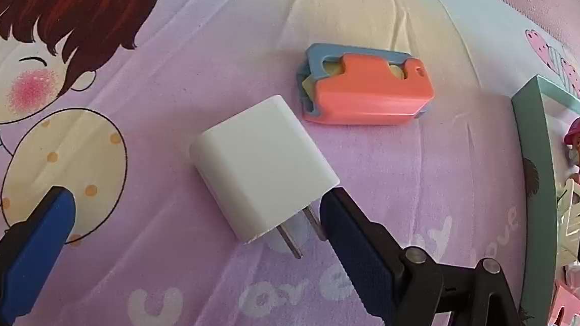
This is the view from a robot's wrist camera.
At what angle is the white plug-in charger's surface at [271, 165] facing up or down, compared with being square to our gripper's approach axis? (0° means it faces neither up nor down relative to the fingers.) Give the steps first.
Normal (right, down, forward): (0.25, -0.28, -0.93)
Fingers: (-0.29, -0.44, 0.85)
Result: 42° up
